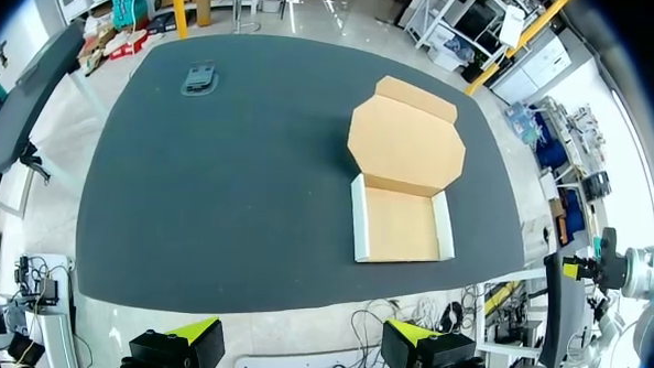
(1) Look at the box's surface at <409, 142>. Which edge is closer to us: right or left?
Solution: left
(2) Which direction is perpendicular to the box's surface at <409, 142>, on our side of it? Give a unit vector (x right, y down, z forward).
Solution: (0.25, 0.18, -0.95)
